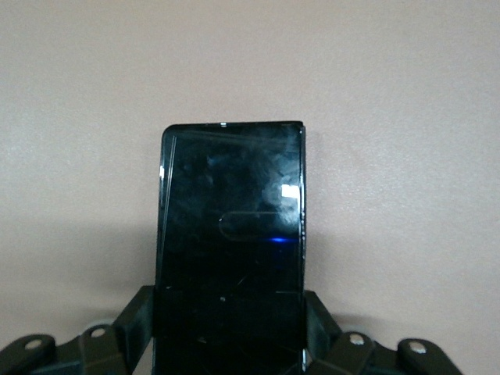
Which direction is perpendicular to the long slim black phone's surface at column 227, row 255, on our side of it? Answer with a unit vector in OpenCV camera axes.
(-0.10, -0.08, -0.99)
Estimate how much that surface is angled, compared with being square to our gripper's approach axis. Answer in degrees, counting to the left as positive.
6
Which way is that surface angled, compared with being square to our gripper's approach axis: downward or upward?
upward
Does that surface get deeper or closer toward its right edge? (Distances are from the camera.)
closer
